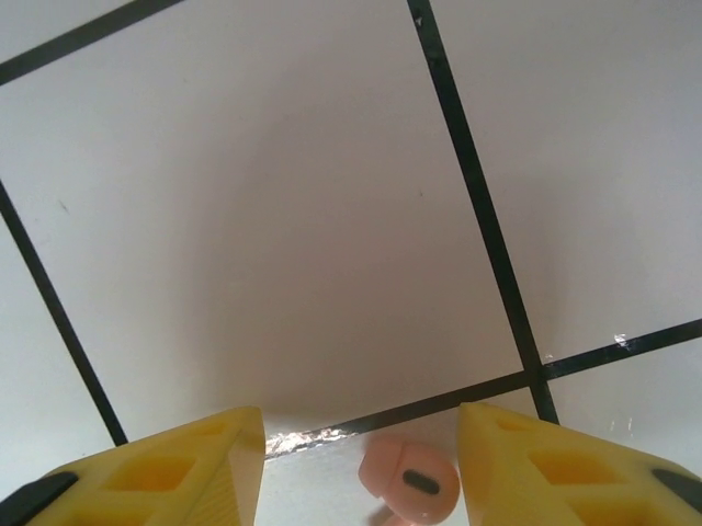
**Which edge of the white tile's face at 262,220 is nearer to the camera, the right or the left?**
Right

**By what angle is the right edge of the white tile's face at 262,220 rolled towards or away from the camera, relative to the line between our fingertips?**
4 degrees towards

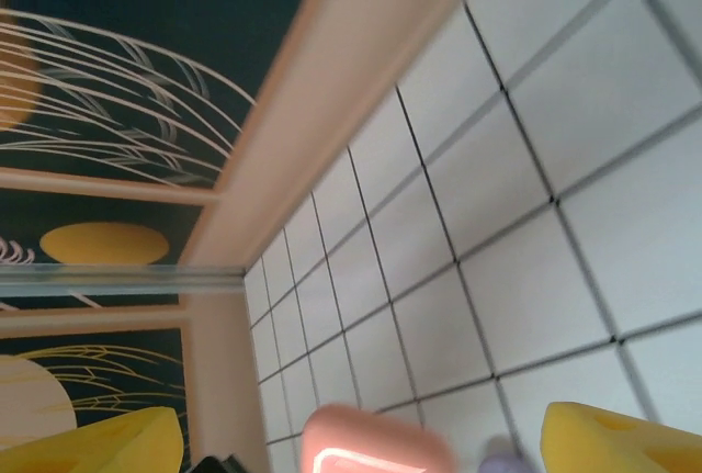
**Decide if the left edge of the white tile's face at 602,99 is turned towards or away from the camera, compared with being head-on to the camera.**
Away

